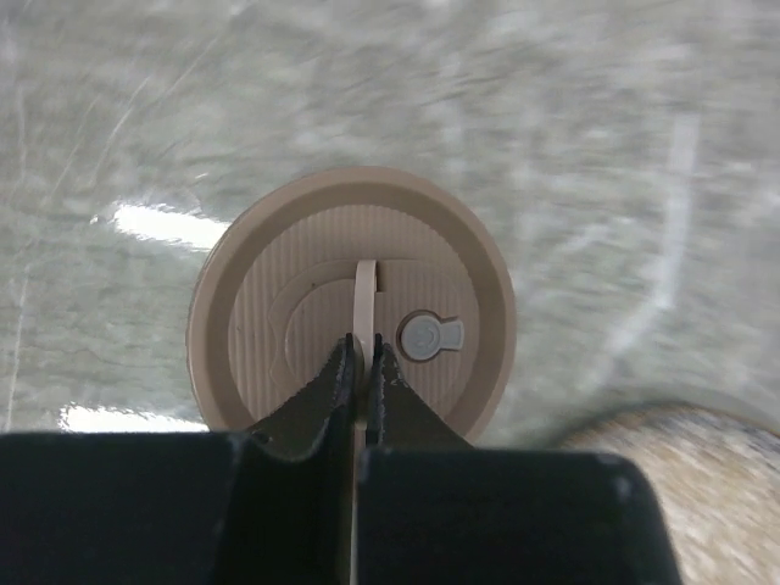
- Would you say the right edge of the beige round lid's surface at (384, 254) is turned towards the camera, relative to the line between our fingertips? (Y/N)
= N
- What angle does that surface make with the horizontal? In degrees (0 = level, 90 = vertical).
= 4°.
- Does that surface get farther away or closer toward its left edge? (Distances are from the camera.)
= Closer.
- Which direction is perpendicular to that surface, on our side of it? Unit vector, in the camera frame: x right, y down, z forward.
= (0.26, -0.02, -0.96)
